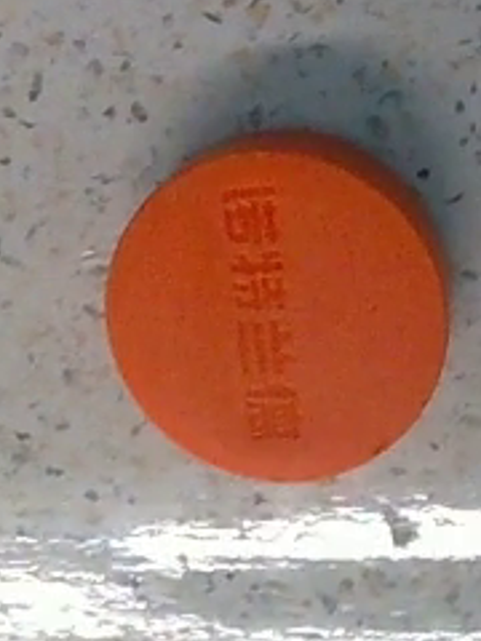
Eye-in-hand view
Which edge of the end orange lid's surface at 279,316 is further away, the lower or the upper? the lower edge
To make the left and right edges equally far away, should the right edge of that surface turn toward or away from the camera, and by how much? turn it 8 degrees away from the camera
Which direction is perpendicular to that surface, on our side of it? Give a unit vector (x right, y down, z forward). (-0.17, 0.31, -0.94)
